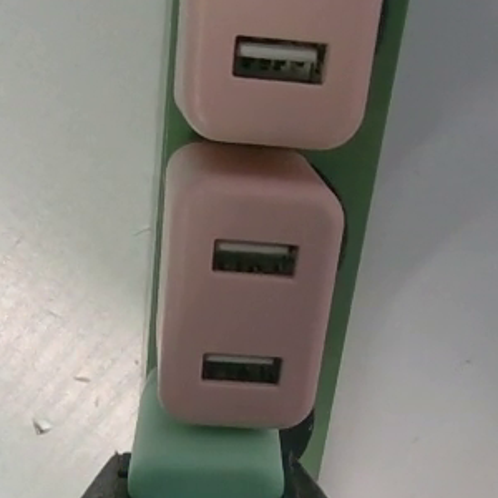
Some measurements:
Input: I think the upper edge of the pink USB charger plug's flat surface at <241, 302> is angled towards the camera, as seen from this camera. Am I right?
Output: Yes
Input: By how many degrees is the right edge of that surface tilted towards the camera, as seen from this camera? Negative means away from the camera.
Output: -7
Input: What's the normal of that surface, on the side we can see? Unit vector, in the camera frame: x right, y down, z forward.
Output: (0.13, 0.21, -0.97)
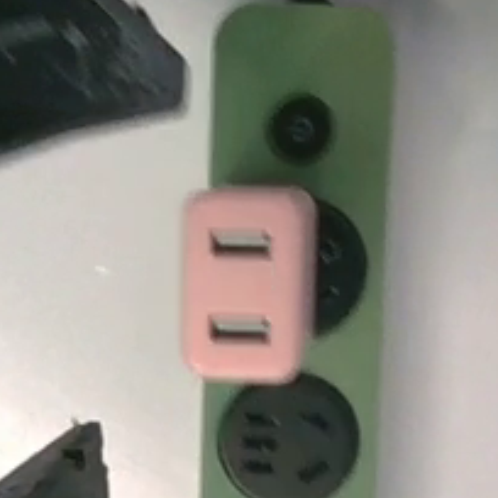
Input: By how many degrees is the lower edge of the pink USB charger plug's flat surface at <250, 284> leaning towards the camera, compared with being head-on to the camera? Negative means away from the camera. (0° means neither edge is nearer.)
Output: -5
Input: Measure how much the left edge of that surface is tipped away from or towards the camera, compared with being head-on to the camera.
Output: 6° away
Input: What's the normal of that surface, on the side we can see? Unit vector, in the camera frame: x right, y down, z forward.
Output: (-0.10, 0.05, -0.99)
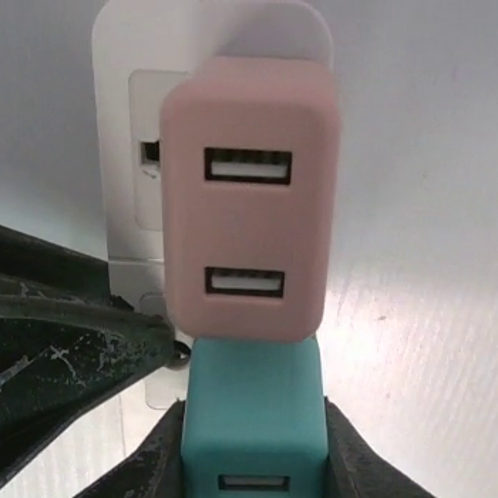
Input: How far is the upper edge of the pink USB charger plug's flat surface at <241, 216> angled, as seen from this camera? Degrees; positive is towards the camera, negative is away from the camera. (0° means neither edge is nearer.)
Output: 18
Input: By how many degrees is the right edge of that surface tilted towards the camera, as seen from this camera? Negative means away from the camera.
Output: 1
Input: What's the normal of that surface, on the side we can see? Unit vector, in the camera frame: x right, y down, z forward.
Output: (-0.01, 0.35, -0.94)
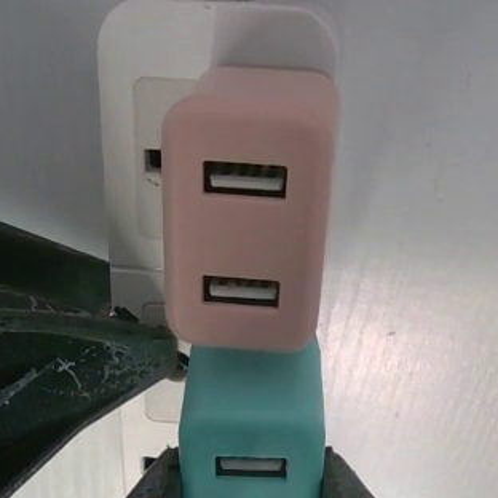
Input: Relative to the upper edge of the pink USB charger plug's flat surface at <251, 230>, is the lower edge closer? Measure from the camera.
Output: No
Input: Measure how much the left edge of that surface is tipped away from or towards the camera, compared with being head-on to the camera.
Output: 6° away
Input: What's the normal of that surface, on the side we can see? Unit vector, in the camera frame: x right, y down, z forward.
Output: (-0.11, 0.31, -0.95)
